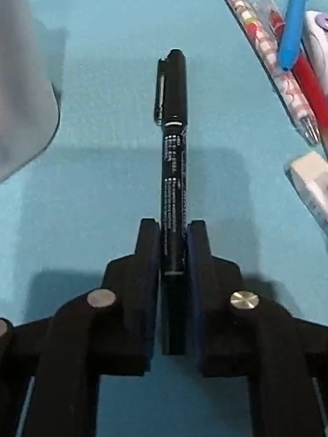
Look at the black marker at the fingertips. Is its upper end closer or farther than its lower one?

farther

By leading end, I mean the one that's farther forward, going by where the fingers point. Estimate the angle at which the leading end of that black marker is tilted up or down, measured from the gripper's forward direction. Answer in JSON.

{"direction": "up", "degrees": 41}

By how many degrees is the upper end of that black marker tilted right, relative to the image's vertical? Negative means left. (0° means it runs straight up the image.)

0

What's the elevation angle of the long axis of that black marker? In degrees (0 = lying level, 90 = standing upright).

1 degree

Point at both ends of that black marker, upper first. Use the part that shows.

(173, 48) and (173, 354)

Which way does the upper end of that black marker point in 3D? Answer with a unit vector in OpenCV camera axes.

(0.01, -0.93, 0.36)

